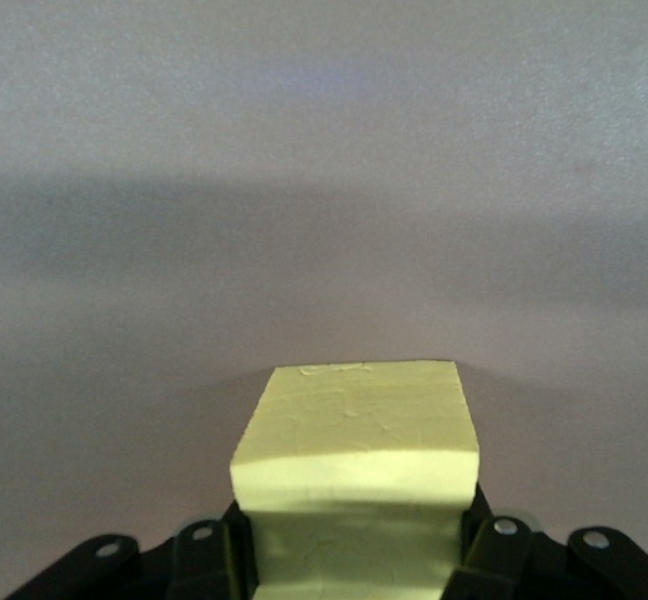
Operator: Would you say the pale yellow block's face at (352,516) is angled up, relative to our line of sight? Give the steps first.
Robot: Normal (right, down, forward): [-0.07, 0.20, -0.98]
Result: no
